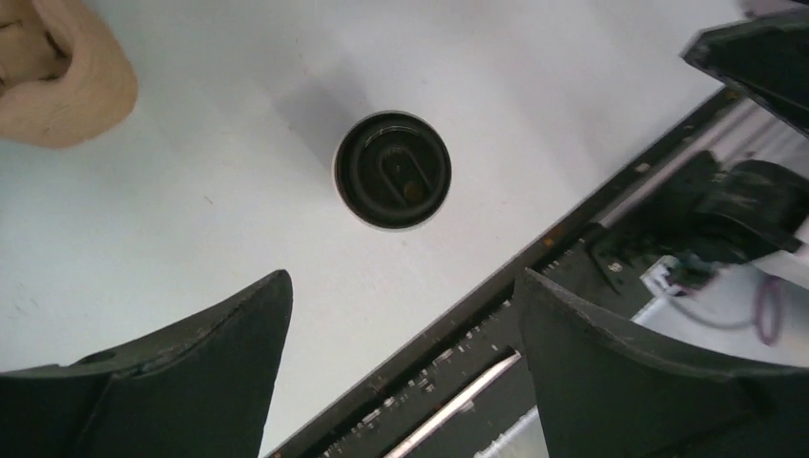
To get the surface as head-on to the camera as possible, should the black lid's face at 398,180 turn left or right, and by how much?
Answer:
turn it left by 13 deg
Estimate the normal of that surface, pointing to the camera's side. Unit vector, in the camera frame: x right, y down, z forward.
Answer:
(0.24, -0.03, -0.97)
